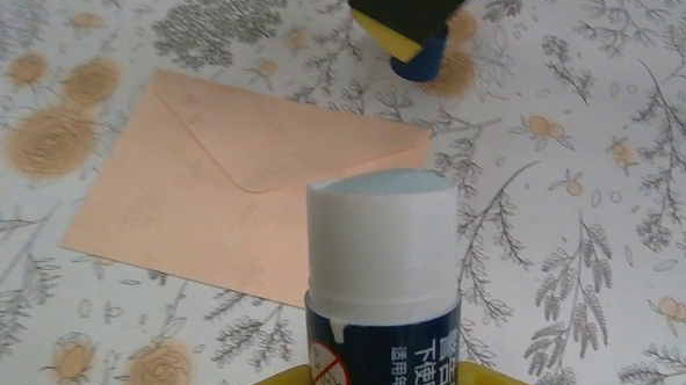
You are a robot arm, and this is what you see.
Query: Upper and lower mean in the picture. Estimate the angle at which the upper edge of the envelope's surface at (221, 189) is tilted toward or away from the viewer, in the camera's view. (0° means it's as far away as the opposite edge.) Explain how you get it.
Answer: Normal (right, down, forward): [-0.03, -0.47, -0.88]
Result: away from the viewer by 30 deg
